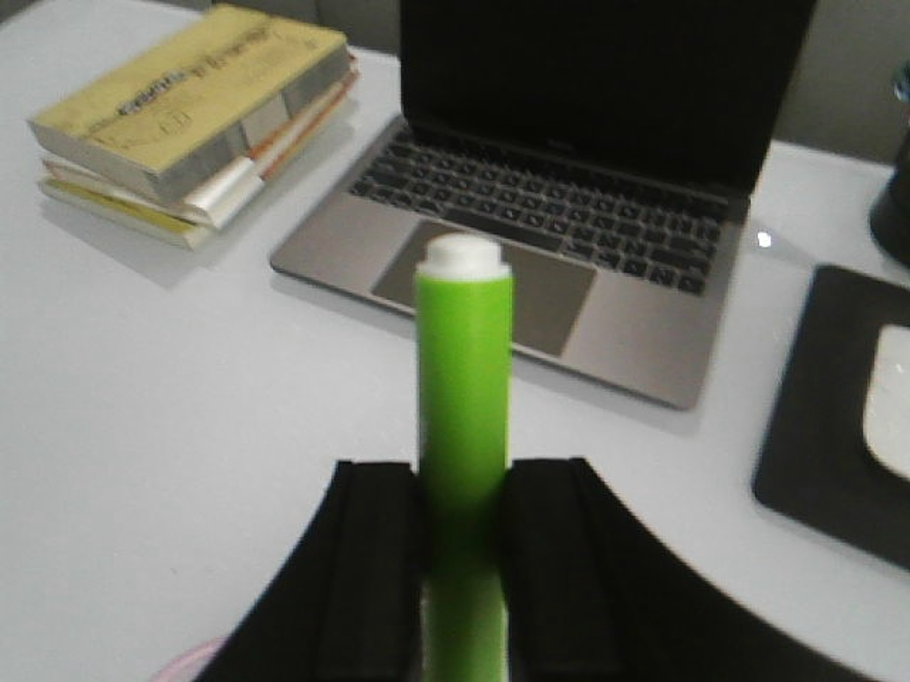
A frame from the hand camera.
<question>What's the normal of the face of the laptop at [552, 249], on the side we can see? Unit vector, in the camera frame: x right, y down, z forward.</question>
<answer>[-0.02, -0.63, -0.77]</answer>
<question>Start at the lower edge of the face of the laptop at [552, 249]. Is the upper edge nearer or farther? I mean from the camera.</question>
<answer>farther</answer>
